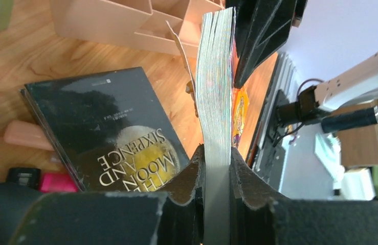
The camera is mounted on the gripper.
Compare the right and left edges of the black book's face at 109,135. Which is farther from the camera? The right edge
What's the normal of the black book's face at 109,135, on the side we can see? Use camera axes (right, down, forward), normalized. [0.67, -0.33, -0.67]
